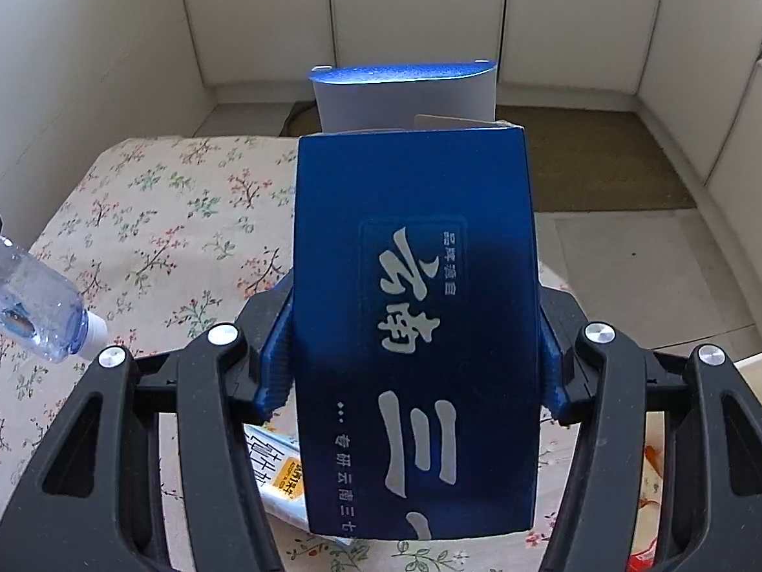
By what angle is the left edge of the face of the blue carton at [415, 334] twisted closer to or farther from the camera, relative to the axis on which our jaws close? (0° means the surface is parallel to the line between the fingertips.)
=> 5° farther from the camera.
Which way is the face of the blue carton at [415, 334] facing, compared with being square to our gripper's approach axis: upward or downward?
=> Upward.
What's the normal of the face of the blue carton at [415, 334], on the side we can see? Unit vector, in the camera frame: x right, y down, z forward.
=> (-0.16, -0.03, -0.99)
